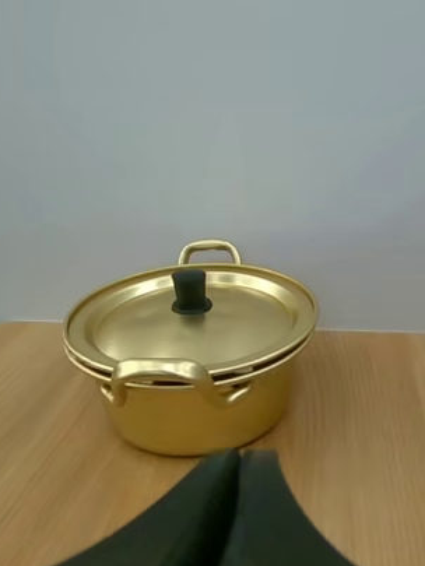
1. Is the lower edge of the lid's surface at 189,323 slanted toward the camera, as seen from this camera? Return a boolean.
True
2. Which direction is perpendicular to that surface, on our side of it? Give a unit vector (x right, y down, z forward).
(-0.06, -0.93, -0.36)
